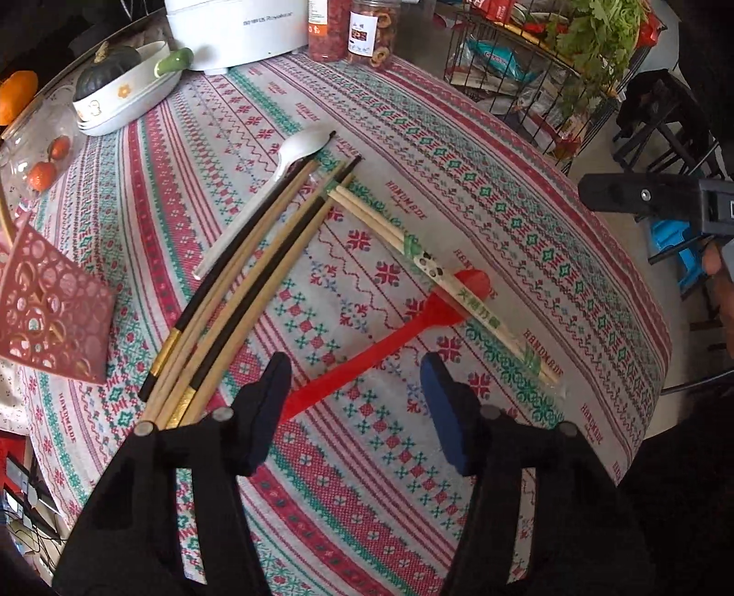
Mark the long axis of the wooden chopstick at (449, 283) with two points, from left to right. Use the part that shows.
(333, 188) and (555, 387)

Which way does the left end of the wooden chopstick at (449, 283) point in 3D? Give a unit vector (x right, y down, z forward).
[-0.72, -0.67, 0.19]

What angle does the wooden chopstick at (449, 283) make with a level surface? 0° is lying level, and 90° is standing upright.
1°

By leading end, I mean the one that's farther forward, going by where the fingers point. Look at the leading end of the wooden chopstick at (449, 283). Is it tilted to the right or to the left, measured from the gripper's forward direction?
left

